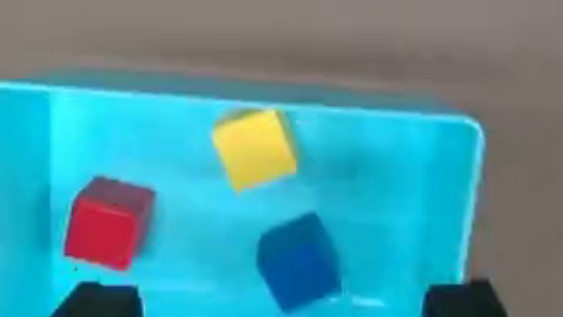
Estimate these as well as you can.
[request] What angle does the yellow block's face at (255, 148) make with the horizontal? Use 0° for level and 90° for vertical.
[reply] 2°
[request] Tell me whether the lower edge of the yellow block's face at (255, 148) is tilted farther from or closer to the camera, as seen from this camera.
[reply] Farther
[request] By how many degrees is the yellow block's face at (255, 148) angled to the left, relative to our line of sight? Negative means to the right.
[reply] 7
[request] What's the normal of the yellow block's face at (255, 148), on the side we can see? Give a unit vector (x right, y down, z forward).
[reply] x=-0.08, y=0.31, z=-0.95
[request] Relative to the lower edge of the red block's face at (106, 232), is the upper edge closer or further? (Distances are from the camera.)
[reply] Closer
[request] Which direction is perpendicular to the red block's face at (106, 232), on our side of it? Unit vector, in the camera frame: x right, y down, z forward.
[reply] x=-0.06, y=0.32, z=-0.94
